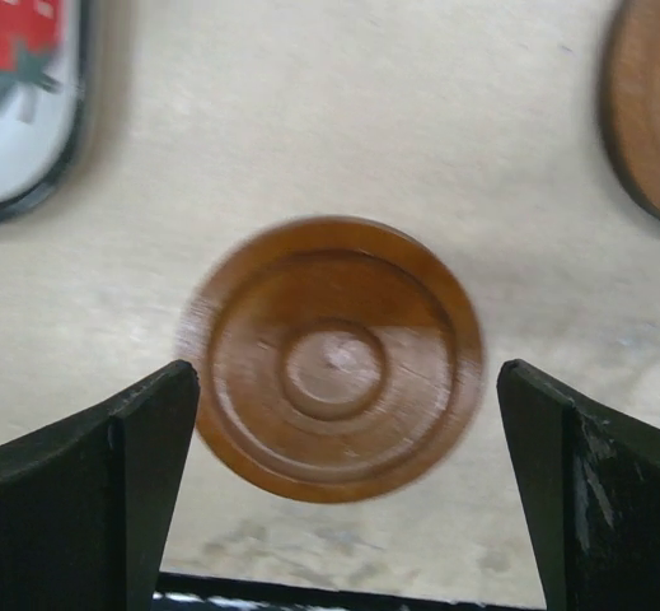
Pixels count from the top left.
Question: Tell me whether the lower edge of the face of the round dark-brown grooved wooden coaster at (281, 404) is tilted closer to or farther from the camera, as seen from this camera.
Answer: Farther.

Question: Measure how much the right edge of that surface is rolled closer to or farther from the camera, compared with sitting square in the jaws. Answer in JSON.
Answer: {"direction": "farther", "degrees": 7}

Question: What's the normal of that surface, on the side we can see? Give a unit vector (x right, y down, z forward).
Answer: [0.08, 0.21, -0.97]

